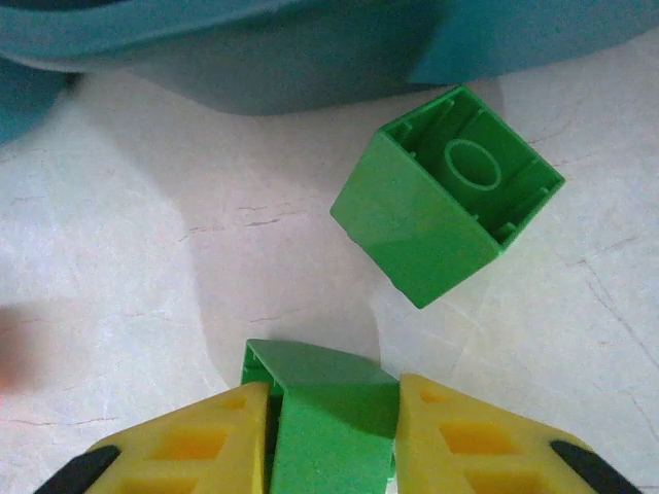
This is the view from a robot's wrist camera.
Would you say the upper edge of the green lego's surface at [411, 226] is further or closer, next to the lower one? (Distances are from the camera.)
Closer
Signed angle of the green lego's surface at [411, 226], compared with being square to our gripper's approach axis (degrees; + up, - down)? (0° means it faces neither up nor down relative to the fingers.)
-9
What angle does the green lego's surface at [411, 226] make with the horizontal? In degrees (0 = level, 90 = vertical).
42 degrees
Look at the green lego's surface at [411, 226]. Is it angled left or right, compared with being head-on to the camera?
Left
